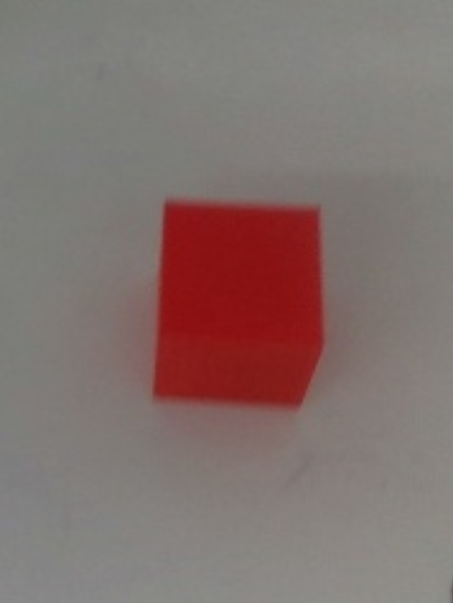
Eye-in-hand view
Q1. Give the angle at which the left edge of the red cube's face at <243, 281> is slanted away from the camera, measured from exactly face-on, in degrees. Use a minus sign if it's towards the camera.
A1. -7

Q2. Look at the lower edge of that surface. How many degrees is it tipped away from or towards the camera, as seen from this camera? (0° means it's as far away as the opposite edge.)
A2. towards the camera by 29 deg

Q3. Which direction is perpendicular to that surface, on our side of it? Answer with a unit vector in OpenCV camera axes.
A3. [0.10, -0.47, -0.88]

